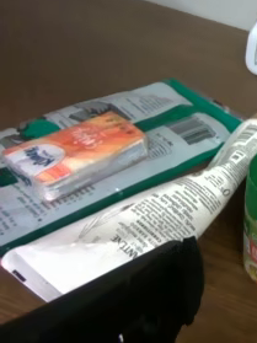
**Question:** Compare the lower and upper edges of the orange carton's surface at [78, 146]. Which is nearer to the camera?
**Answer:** lower

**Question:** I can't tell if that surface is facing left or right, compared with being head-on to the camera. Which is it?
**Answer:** left

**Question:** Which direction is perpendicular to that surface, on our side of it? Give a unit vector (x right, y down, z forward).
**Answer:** [-0.15, -0.75, -0.65]

